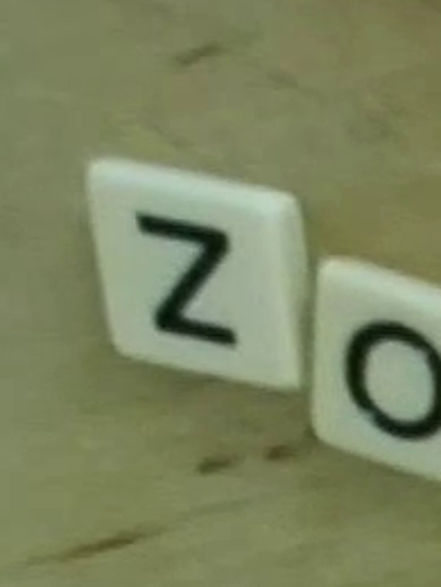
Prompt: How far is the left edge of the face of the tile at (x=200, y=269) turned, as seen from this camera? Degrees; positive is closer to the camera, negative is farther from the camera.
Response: -37

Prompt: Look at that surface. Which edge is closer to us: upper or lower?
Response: the upper edge

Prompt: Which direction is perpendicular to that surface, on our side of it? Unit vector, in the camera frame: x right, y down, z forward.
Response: [-0.58, 0.23, -0.78]

